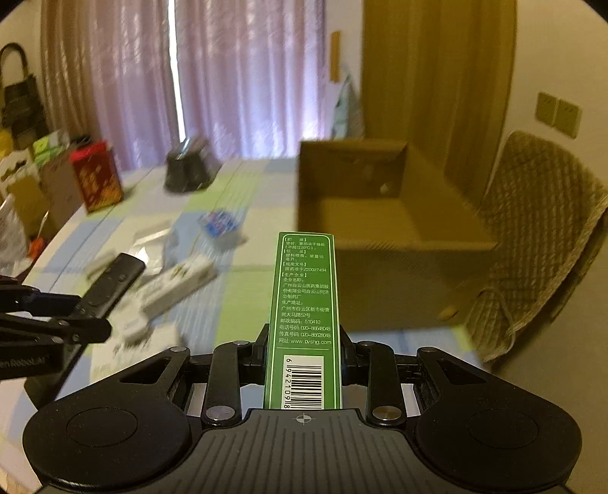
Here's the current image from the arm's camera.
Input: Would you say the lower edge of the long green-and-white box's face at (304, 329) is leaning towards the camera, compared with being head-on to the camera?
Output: yes
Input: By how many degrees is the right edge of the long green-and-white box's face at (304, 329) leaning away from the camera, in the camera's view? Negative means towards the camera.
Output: 2
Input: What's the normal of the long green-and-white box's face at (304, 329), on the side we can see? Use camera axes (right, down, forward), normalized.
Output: (0.03, -0.68, -0.73)
